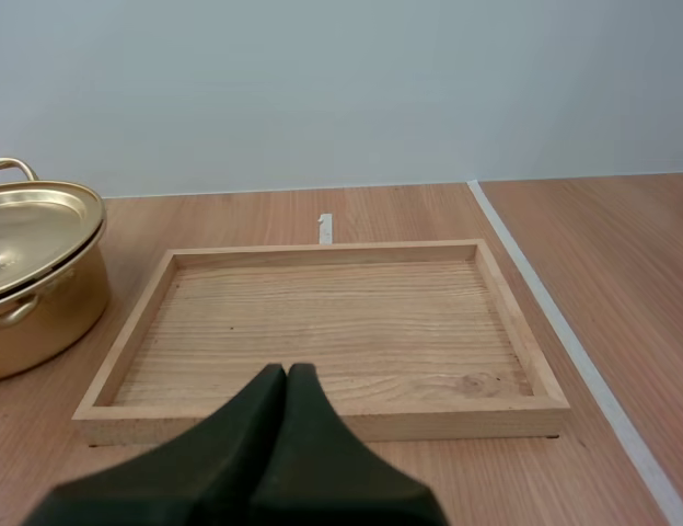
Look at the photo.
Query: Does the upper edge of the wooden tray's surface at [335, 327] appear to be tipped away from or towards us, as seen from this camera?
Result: Away.
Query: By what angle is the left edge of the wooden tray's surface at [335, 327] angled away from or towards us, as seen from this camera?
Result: Away by 4°.
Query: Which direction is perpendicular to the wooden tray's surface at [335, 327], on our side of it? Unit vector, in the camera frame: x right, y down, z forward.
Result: x=-0.04, y=-0.80, z=-0.60
